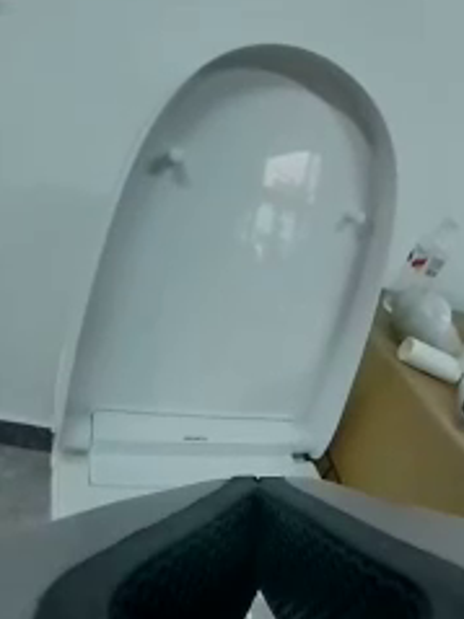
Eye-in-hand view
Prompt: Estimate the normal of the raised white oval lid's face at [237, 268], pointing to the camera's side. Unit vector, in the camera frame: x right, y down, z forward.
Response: x=0.32, y=0.37, z=-0.87

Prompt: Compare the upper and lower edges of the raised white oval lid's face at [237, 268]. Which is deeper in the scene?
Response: the lower edge

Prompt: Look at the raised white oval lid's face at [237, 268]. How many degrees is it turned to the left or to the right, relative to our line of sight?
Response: to the right by 20 deg

